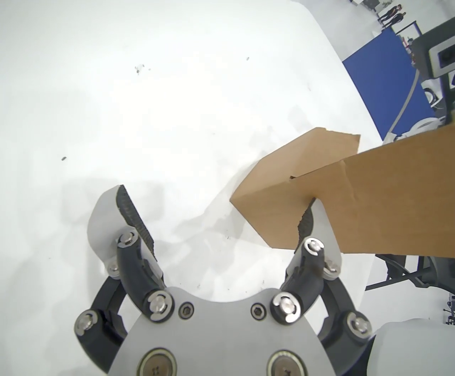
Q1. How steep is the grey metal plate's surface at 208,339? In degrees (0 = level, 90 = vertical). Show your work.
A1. Normal (right, down, forward): x=0.02, y=-0.72, z=-0.69
Up: x=0.52, y=-0.22, z=-0.83
Result: 42°

